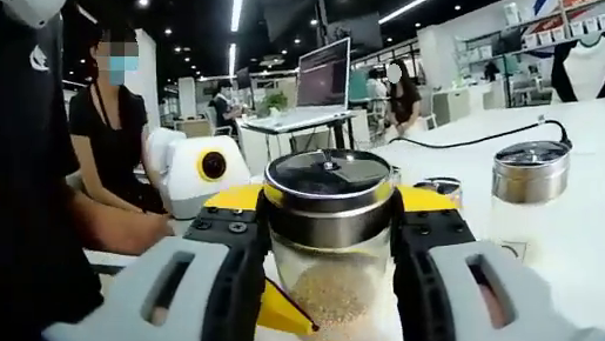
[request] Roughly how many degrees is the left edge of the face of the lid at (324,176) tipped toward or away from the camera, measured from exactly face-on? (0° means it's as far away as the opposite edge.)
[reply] 3° away
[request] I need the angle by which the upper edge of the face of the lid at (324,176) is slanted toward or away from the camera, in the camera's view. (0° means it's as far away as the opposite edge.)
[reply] 59° away
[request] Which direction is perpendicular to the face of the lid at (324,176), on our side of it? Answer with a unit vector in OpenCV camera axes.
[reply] (-0.06, -0.87, -0.49)
